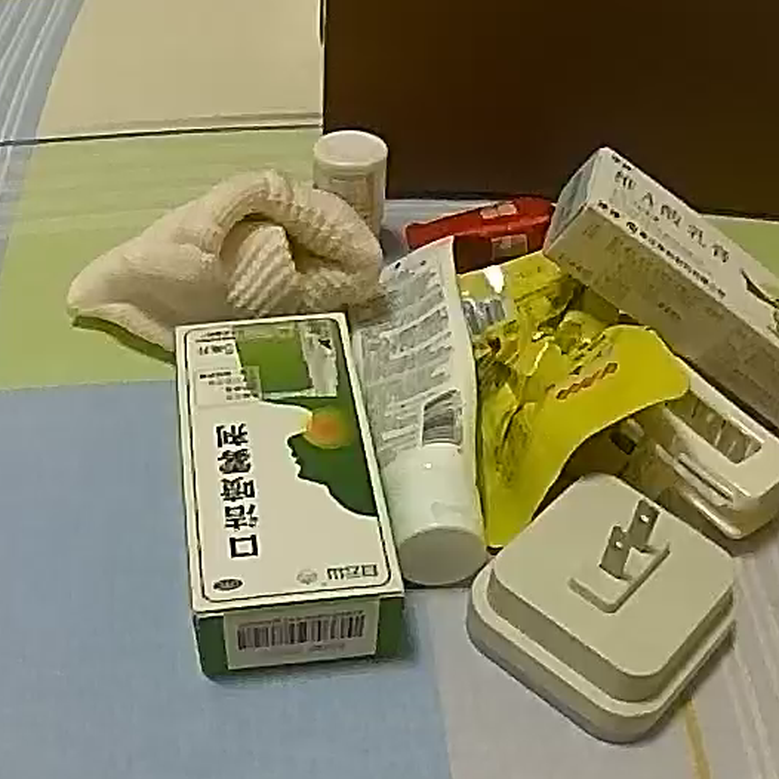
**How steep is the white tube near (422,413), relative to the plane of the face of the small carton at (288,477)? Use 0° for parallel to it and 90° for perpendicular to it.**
5°

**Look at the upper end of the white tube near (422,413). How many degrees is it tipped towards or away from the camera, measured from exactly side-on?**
Away from the camera by 51°

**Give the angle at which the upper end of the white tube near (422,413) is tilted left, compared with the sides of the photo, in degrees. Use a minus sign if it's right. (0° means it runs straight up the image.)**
4

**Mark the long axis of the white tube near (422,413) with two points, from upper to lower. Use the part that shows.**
(409,241) and (434,585)

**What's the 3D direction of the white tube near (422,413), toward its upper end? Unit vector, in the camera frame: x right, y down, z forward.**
[-0.03, -0.63, 0.77]

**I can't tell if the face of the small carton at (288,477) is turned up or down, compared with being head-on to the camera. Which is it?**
Up

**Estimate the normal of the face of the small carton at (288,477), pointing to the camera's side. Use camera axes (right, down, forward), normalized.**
[0.06, -0.72, -0.69]

